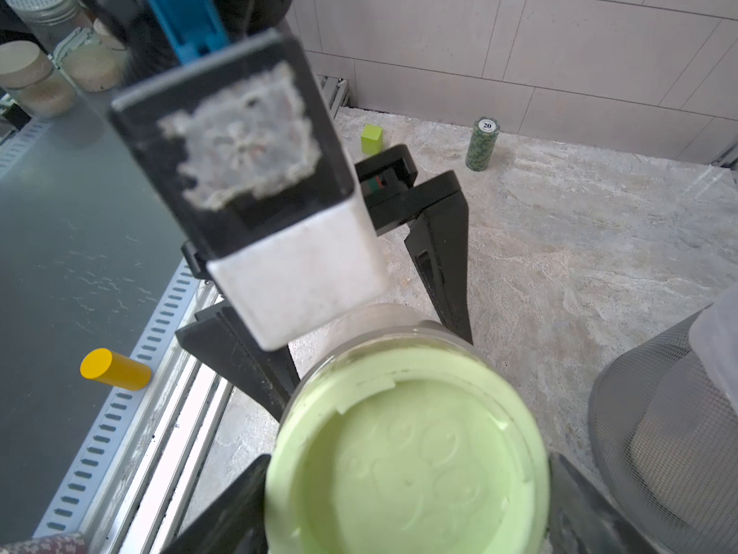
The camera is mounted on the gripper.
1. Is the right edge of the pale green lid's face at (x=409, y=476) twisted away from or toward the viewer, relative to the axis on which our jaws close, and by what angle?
2 degrees away.
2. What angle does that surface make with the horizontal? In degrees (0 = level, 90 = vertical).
30 degrees.
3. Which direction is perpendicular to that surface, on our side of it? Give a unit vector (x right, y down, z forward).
x=-0.08, y=0.03, z=-1.00
